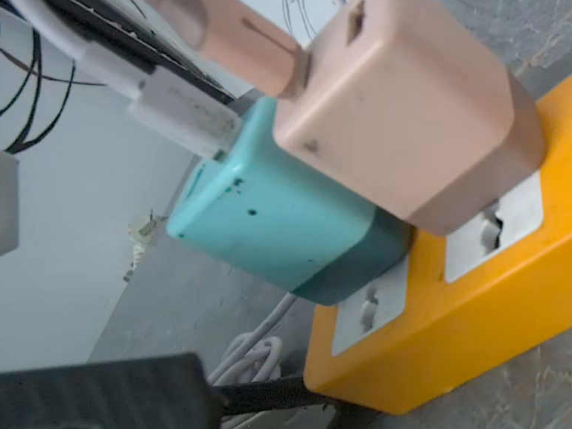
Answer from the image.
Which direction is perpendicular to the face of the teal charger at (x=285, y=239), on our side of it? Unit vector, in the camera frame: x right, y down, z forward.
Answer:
[-0.22, 0.73, -0.65]
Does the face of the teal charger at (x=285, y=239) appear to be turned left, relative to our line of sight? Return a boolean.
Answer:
True
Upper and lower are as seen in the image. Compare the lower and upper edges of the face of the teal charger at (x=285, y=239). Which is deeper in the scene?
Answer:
Lower
